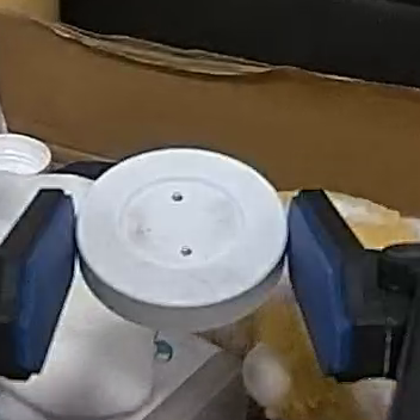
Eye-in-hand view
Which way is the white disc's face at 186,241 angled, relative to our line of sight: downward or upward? Upward
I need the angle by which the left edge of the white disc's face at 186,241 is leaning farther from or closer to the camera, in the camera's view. Farther from the camera by 1 deg
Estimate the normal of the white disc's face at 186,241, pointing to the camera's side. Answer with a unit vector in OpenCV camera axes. (0.00, -0.61, -0.79)
